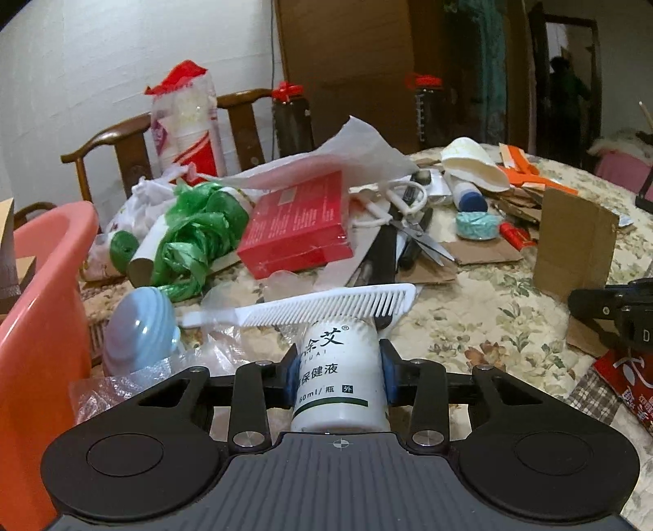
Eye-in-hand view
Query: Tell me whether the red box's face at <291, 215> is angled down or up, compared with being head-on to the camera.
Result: Up.
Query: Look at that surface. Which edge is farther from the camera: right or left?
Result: Left.
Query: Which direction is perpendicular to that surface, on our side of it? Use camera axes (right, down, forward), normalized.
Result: (-0.33, -0.68, -0.65)
